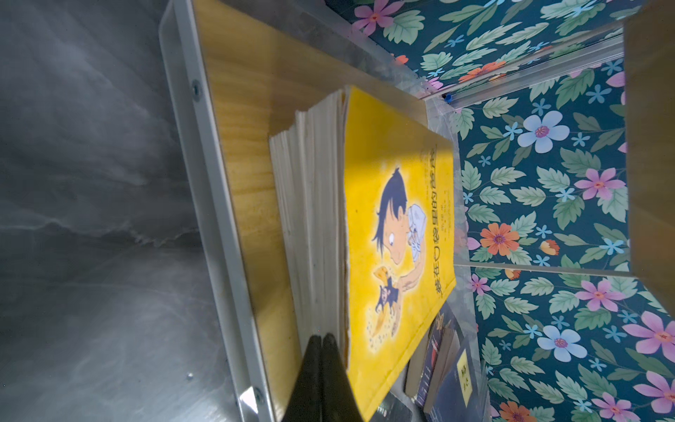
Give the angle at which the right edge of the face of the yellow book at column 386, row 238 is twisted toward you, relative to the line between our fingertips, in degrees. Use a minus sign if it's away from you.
-50
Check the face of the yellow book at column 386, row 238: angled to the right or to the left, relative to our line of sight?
right
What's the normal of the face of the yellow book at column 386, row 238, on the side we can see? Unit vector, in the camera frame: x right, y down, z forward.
[0.81, 0.03, -0.59]
